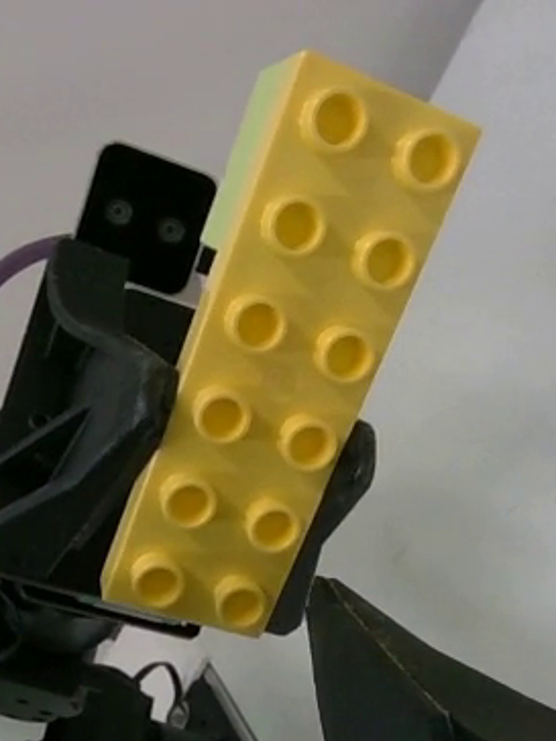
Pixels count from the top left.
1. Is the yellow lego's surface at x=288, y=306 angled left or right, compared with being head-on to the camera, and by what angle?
Right by 12 degrees
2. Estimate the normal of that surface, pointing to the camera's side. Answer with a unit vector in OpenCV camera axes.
[0.19, 0.18, -0.97]
